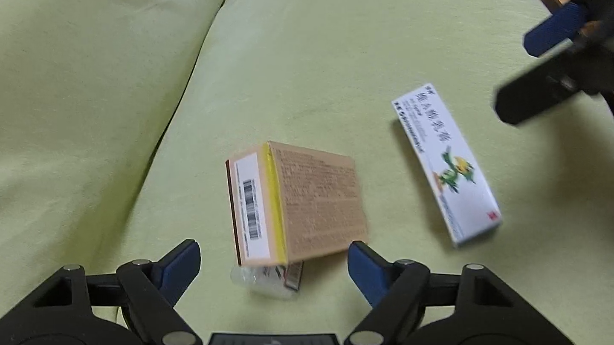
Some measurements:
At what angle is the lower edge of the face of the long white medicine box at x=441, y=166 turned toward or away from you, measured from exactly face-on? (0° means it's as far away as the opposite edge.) Toward me by 24°.
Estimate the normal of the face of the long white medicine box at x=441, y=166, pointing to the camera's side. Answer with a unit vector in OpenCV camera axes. [-0.47, -0.40, -0.79]
